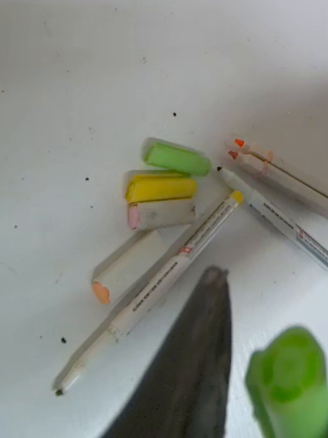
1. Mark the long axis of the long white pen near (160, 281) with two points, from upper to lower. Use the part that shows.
(241, 193) and (56, 394)
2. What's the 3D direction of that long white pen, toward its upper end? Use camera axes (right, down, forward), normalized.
x=0.69, y=-0.59, z=0.41
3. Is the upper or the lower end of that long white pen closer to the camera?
the lower end
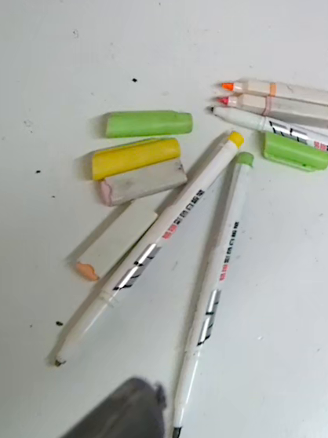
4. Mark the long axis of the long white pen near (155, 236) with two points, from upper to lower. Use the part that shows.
(240, 135) and (50, 361)
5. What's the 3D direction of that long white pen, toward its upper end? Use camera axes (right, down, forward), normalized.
x=0.61, y=-0.74, z=0.27
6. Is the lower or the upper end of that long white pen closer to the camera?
the lower end
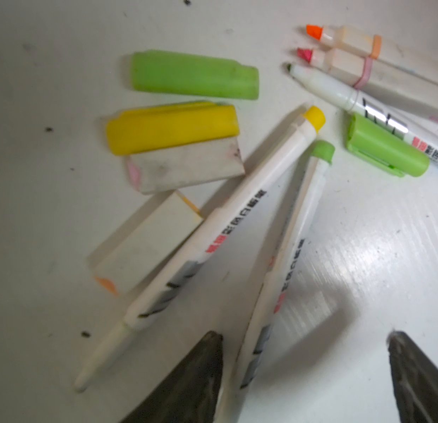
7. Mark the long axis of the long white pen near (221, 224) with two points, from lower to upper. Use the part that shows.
(74, 388) and (322, 112)
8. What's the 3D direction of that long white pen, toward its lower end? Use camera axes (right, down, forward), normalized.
x=-0.67, y=0.73, z=0.11
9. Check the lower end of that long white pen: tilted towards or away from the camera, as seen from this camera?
away from the camera
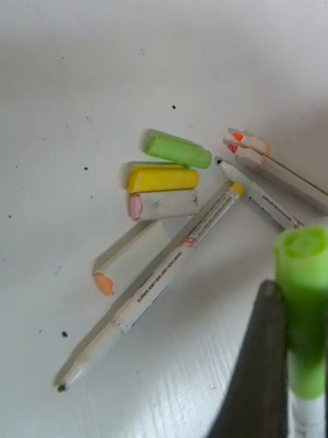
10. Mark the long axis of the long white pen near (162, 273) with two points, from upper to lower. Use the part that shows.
(240, 183) and (59, 392)
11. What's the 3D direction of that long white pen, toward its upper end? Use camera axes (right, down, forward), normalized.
x=0.64, y=-0.60, z=0.49
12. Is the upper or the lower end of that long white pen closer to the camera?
the lower end
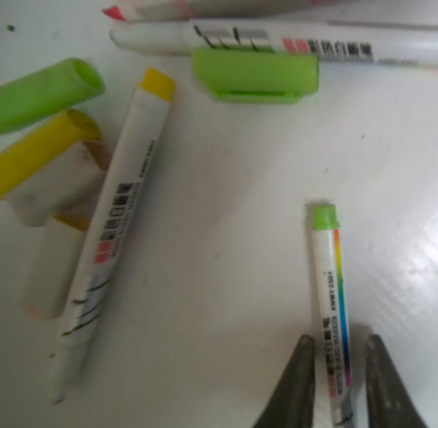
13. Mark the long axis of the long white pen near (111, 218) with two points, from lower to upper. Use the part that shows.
(51, 403) and (158, 71)
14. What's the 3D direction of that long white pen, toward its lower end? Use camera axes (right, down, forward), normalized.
x=-0.32, y=0.90, z=0.29
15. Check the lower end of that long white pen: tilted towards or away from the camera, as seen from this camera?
away from the camera
